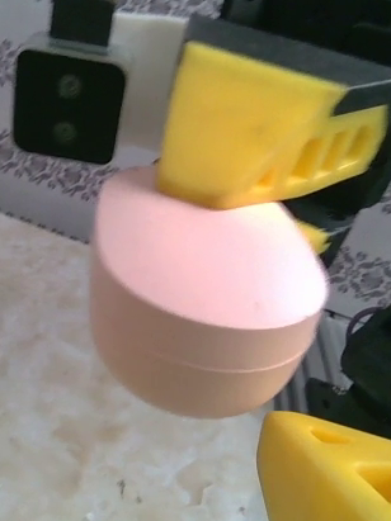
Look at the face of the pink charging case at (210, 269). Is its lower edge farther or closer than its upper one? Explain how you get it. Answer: Normal (right, down, forward): x=0.23, y=-0.79, z=-0.57
Result: Closer.
